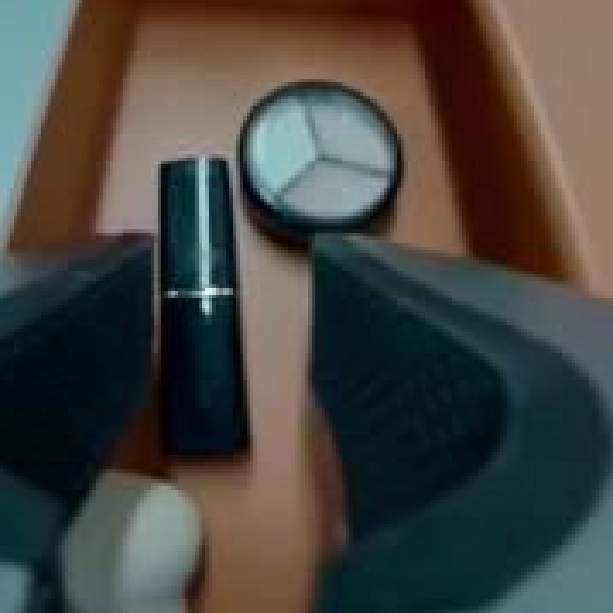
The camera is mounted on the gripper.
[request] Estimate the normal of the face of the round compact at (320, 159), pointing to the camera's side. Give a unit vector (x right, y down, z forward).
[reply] [0.16, -0.10, -0.98]
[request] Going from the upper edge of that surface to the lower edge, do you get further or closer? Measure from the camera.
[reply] Closer.
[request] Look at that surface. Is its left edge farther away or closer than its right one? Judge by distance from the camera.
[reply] Closer.
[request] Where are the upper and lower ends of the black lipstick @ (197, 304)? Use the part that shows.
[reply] (194, 158) and (203, 460)
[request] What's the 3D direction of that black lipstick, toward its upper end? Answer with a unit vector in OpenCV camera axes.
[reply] [-0.10, -0.99, 0.06]
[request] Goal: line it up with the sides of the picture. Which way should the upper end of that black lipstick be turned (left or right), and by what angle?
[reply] Turn it right by 2°.
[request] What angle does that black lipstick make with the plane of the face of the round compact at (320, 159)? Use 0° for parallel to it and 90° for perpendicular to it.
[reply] 1°.
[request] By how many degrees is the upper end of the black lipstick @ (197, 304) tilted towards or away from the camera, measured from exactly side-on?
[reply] Away by 5°.
